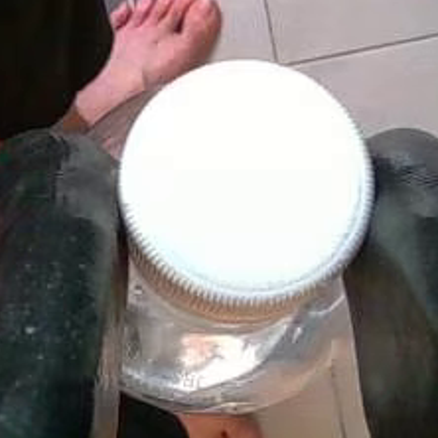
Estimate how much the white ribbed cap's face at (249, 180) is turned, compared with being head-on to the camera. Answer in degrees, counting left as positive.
-3
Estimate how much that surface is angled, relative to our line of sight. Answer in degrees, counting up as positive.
22
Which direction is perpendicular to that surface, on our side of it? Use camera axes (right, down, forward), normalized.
[0.02, -0.34, -0.94]
